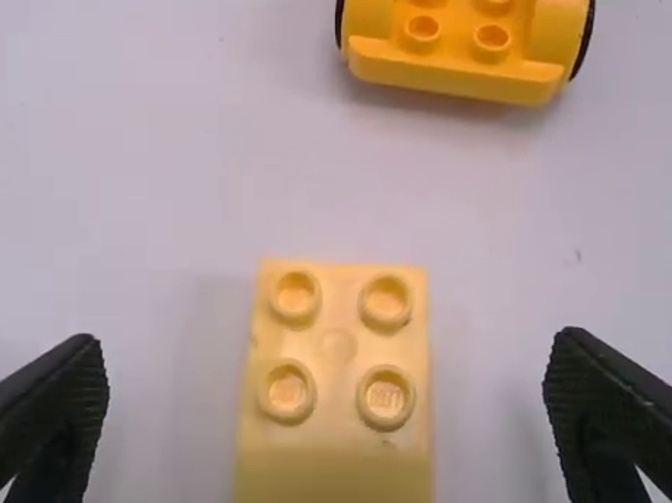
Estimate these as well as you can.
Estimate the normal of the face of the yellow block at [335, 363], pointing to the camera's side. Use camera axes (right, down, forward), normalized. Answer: [-0.02, -0.42, -0.91]
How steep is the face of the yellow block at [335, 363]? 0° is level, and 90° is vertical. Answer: 2°
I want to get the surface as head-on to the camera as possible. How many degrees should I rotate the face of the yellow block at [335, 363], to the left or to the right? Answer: turn it right by 1°
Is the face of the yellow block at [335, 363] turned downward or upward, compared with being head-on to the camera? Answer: up
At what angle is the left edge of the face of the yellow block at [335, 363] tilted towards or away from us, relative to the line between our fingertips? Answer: away by 2°
